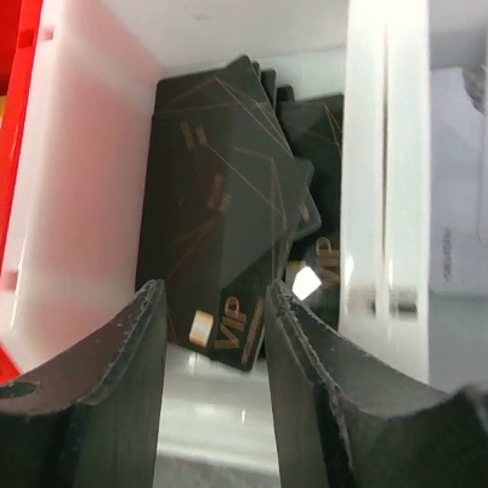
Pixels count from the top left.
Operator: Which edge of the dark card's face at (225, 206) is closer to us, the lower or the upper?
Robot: lower
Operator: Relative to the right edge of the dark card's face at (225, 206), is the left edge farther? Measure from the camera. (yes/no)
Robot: yes
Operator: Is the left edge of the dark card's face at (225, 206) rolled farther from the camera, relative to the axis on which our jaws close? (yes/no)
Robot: yes
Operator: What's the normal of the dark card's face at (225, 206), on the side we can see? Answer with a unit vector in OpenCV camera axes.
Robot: x=-0.45, y=-0.17, z=-0.88
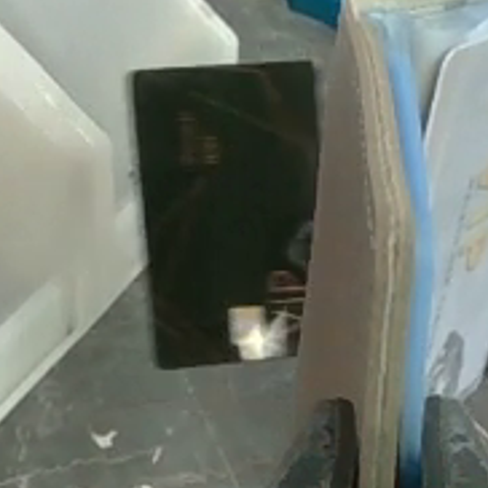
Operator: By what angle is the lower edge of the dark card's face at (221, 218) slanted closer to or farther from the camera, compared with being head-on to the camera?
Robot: 3 degrees farther
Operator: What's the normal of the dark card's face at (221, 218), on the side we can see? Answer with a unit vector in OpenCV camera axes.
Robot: x=-0.01, y=0.07, z=-1.00
